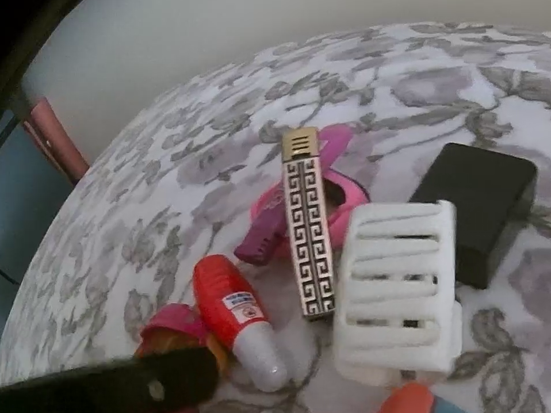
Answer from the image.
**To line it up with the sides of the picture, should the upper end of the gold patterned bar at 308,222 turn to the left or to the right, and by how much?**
turn it 7 degrees right

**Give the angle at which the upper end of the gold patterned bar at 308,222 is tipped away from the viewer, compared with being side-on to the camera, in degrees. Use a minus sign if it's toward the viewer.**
21

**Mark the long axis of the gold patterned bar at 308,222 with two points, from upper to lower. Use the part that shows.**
299,128 and 323,316

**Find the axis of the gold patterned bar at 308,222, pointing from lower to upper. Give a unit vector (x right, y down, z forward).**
(-0.12, -0.91, 0.39)

